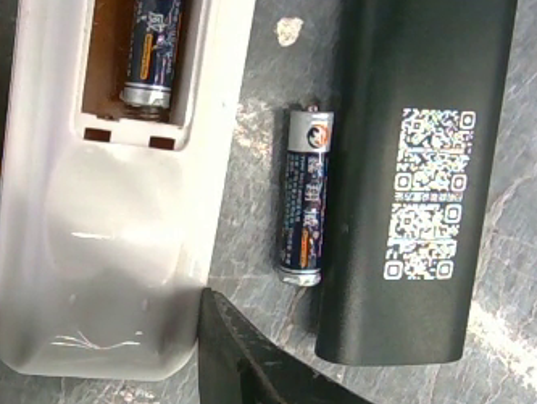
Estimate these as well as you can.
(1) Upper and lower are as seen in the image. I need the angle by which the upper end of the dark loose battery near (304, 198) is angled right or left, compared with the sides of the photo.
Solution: 5° right
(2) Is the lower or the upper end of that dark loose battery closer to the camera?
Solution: upper
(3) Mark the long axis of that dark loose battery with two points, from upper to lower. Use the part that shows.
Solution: (311, 110) and (297, 284)
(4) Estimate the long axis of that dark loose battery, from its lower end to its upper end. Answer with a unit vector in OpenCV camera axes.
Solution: (0.06, -0.99, -0.15)
